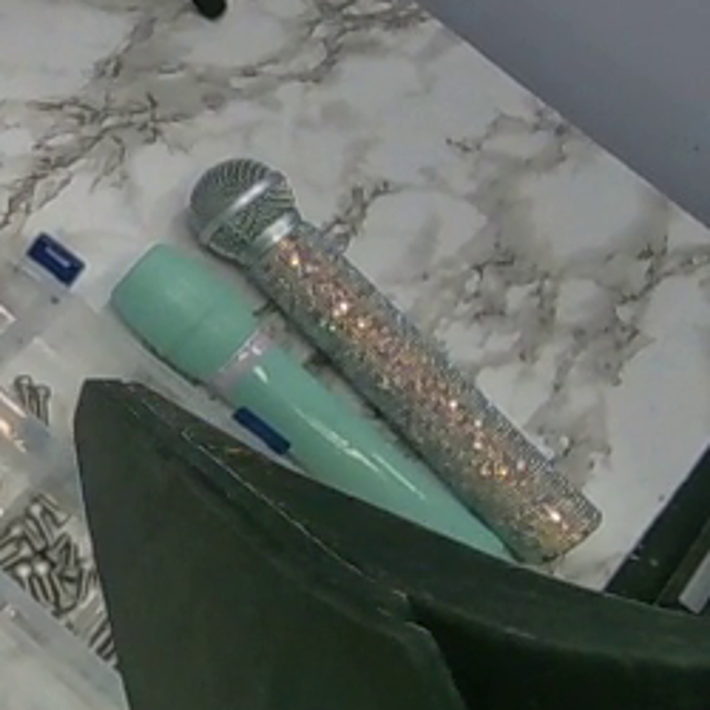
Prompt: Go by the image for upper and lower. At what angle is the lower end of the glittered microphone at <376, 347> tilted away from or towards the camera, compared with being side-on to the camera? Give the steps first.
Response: Ends: lower <573, 547>; upper <205, 174>
Axis, upper to lower (right, down, forward): [0.66, 0.75, 0.05]
Result: 3° away.

